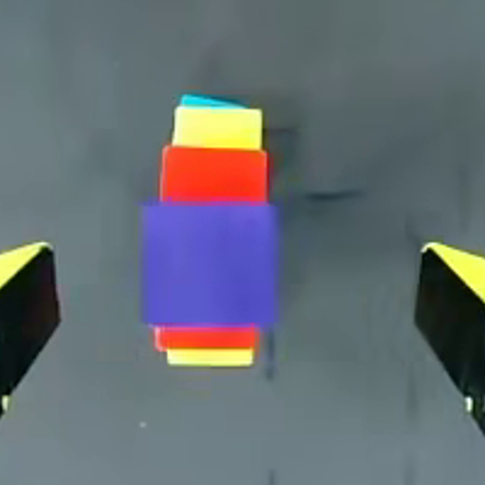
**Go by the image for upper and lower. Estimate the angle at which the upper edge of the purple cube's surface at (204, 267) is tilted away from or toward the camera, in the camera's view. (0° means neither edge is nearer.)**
11 deg toward

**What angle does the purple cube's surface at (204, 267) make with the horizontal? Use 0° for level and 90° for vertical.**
3 deg

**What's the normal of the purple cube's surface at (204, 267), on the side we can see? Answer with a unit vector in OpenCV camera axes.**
[0.03, 0.15, -0.99]

